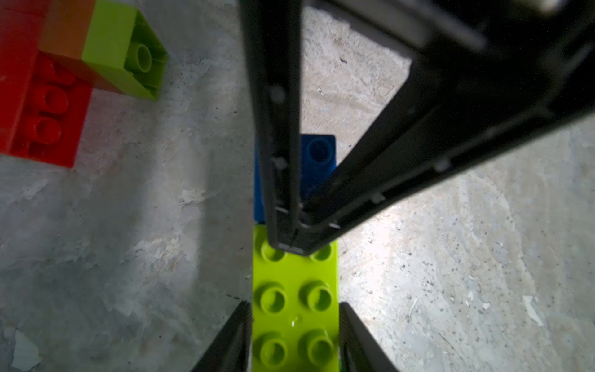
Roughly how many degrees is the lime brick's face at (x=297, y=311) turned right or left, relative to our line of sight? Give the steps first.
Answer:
Normal (right, down, forward): (0.07, -0.18, -0.98)
Result: 4° right.
